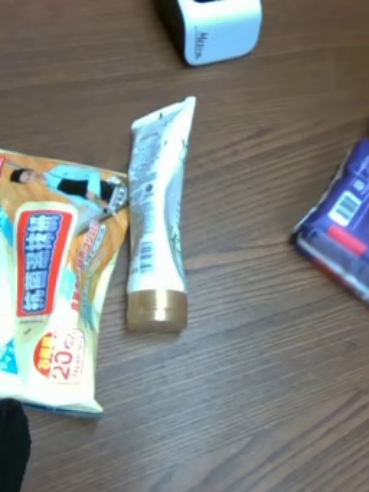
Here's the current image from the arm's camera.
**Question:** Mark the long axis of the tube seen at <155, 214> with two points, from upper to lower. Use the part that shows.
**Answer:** <157, 93> and <154, 331>

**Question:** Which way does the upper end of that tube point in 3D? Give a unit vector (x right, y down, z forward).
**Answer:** x=-0.01, y=-0.91, z=0.41

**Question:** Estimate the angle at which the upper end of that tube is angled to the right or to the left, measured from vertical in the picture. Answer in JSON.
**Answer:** {"direction": "right", "degrees": 1}

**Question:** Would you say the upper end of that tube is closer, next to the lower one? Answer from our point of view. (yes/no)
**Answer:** no

